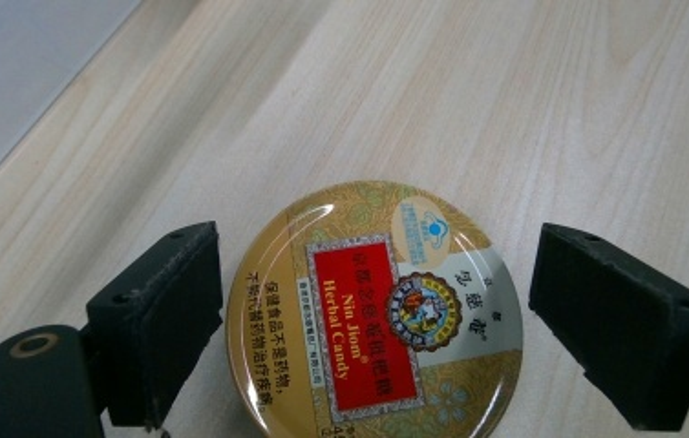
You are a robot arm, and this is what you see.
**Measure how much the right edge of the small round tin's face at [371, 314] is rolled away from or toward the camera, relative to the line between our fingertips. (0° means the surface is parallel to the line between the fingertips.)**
3 deg away

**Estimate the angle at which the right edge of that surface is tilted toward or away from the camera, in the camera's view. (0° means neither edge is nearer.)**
7 deg away

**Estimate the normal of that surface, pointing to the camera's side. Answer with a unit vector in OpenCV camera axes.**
x=0.05, y=-0.30, z=-0.95

